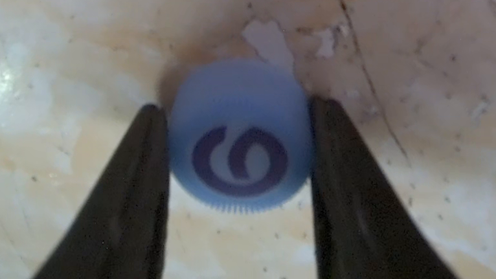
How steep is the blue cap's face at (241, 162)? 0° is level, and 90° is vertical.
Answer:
3 degrees.
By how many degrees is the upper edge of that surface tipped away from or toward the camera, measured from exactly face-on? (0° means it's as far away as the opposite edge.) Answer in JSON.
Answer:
{"direction": "toward", "degrees": 50}
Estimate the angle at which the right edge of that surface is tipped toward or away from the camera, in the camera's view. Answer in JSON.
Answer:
{"direction": "toward", "degrees": 2}
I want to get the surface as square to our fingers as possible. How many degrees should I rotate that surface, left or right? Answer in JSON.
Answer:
{"turn": "right", "degrees": 1}
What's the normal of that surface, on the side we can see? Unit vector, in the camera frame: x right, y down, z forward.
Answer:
[-0.01, 0.74, -0.67]
